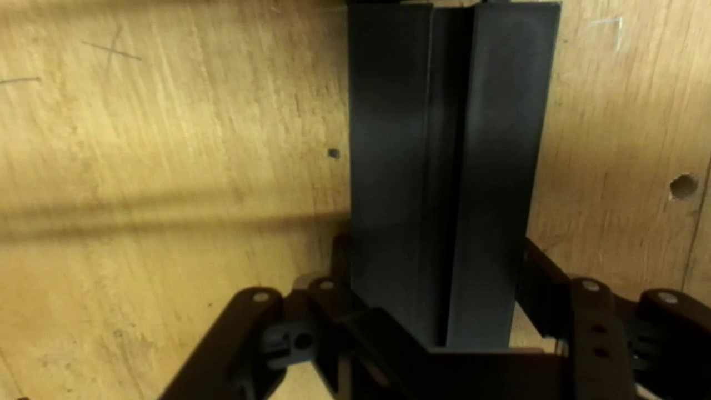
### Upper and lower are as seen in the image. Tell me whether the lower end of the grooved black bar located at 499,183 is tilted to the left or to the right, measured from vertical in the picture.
to the left

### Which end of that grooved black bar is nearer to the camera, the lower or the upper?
the upper end

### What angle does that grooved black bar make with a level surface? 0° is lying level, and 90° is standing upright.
0 deg

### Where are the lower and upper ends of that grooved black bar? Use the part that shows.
475,353 and 525,1

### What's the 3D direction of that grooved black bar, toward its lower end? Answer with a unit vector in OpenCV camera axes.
(-0.01, 0.93, 0.36)

